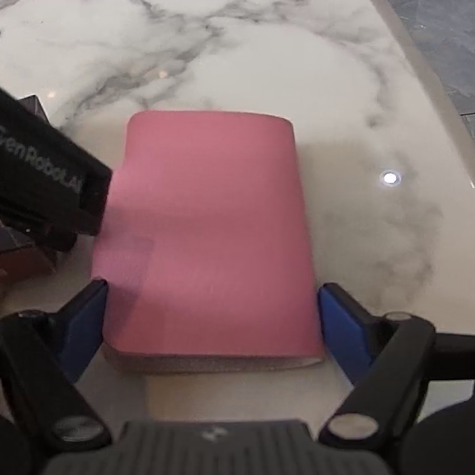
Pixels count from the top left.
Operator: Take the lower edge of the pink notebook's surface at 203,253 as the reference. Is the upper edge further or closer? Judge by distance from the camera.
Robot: further
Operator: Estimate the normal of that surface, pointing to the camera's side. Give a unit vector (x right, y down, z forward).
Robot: (0.03, -0.49, -0.87)
